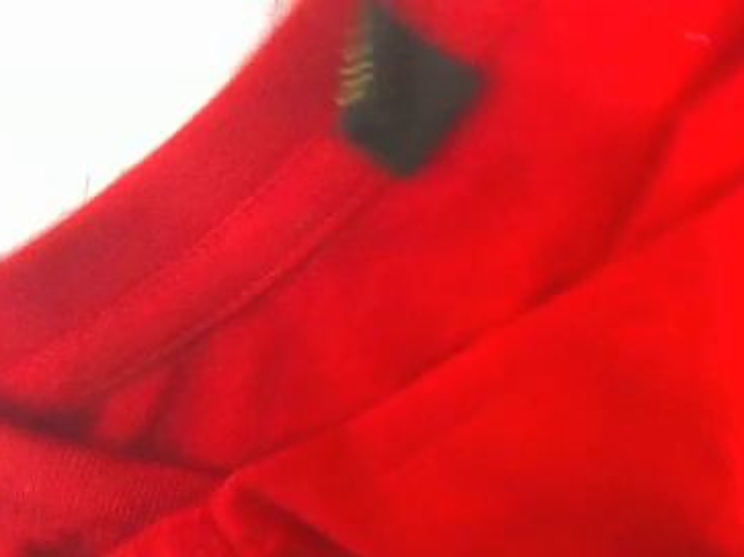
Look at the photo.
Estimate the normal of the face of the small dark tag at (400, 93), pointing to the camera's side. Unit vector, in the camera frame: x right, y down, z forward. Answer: x=-0.04, y=0.32, z=-0.95
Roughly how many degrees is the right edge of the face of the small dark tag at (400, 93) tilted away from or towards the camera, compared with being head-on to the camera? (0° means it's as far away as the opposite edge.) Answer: 0°
